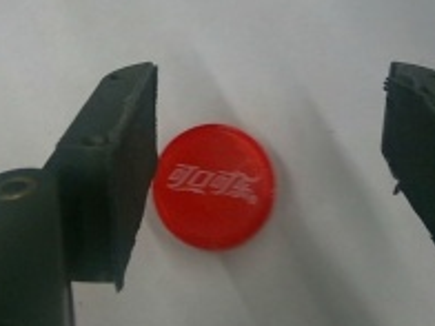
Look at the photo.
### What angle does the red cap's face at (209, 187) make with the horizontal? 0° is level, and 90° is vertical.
5°

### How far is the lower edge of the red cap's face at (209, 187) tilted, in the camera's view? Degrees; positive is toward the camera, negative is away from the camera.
1

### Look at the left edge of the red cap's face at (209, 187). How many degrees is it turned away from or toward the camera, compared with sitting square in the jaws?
1° away

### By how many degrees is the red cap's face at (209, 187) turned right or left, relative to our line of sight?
3° left

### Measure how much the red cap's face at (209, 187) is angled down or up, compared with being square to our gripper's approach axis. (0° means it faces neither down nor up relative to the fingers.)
32° up

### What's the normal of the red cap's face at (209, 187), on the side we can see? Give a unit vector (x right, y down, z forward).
x=-0.04, y=-0.06, z=-1.00

